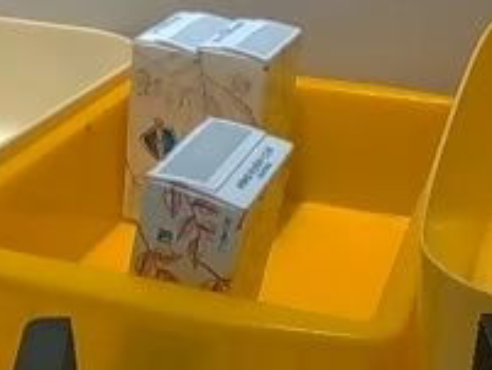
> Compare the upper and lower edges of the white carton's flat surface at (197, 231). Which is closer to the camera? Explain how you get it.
Normal (right, down, forward): x=-0.33, y=0.37, z=-0.87
Result: Upper
